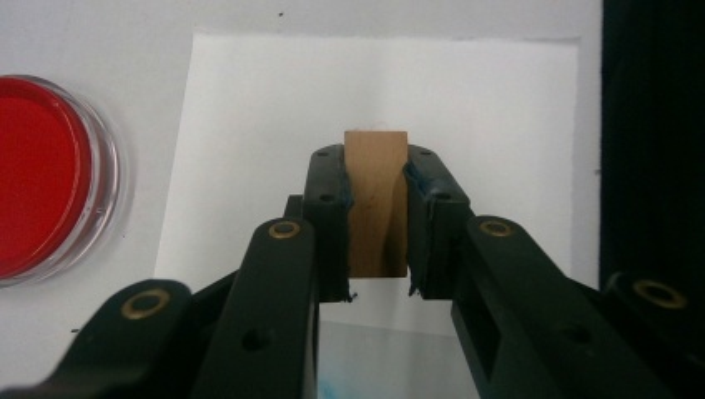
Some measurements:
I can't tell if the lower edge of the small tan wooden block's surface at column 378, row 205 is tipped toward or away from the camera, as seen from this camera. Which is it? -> Away
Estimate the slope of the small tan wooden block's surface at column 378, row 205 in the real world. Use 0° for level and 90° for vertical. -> 18 degrees
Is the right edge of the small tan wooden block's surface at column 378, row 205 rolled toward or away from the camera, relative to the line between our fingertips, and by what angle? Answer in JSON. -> {"direction": "none", "degrees": 0}
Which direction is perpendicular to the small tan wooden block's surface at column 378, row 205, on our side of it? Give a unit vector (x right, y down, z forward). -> x=-0.01, y=0.17, z=-0.99
